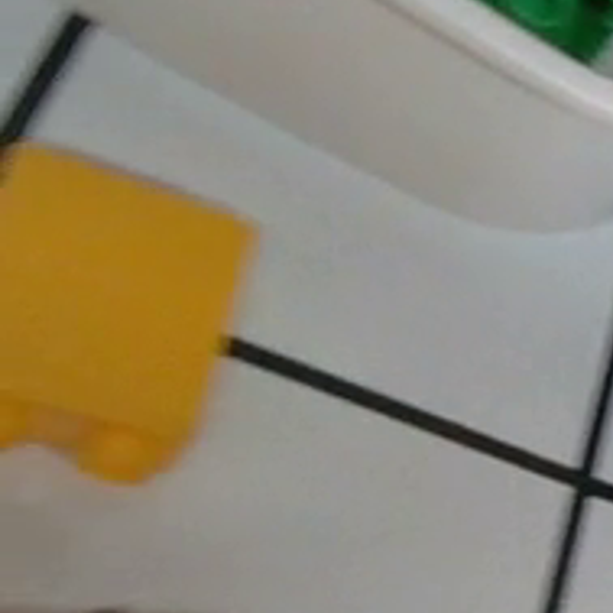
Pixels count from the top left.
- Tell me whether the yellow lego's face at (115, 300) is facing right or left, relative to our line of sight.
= right
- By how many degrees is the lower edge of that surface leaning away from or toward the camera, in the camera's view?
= toward by 26 degrees
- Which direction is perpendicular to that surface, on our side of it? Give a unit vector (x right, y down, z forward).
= x=0.27, y=-0.42, z=-0.86
